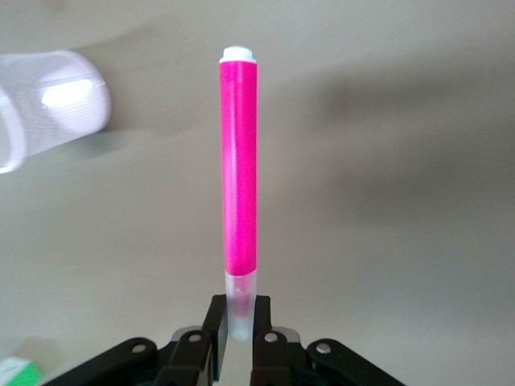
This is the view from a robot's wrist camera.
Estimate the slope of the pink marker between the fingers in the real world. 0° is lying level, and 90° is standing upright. 7 degrees
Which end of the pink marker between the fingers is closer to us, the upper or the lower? the upper end
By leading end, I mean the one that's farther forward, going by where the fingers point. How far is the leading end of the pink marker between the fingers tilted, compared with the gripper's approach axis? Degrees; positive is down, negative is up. 74
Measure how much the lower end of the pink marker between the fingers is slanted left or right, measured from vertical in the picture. right by 1 degree
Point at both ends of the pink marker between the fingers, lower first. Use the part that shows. (242,340) and (237,46)
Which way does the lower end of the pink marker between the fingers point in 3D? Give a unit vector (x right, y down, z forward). [0.00, 0.94, 0.35]
